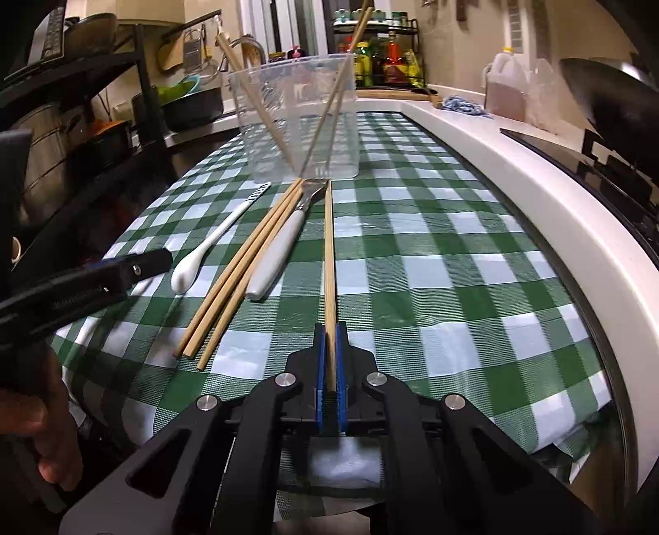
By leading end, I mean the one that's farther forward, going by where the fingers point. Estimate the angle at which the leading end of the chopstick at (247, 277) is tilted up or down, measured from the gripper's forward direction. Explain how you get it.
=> Ends: upper (301, 188); lower (200, 370)
Axis, lower to upper (right, down, forward): (0.18, -0.68, 0.71)
Fingers: (0.00, -0.25, 0.97)
Result: 29° up
